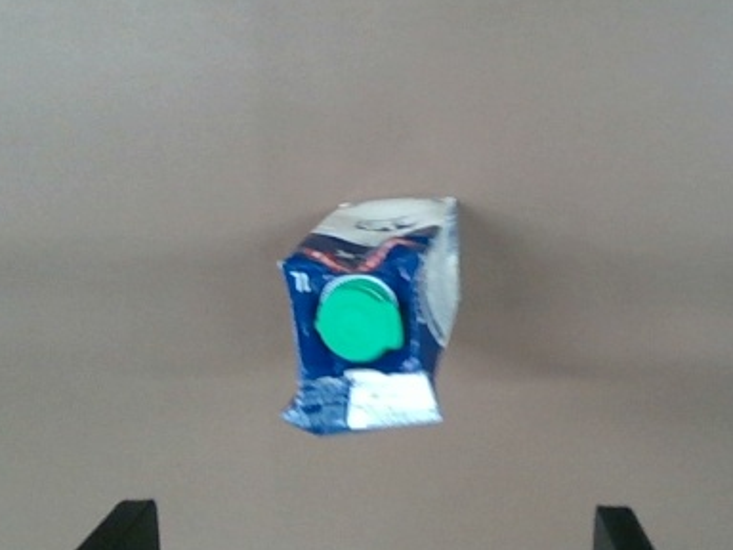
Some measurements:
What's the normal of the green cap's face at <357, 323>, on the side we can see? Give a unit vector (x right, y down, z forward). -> (-0.22, 0.20, -0.96)
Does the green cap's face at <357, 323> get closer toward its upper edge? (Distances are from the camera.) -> Yep.
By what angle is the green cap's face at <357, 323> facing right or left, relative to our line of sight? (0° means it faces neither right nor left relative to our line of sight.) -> 14 degrees left.
